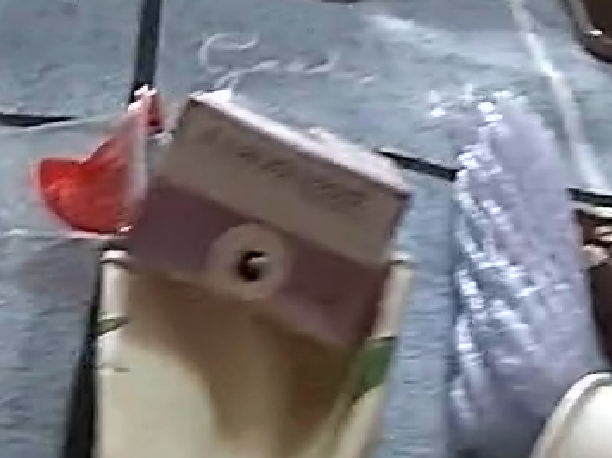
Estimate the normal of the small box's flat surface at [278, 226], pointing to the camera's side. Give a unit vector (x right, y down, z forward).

[-0.02, 0.11, -0.99]

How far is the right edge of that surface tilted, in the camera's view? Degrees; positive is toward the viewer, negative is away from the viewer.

3

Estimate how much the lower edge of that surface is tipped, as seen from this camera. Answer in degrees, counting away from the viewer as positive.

6

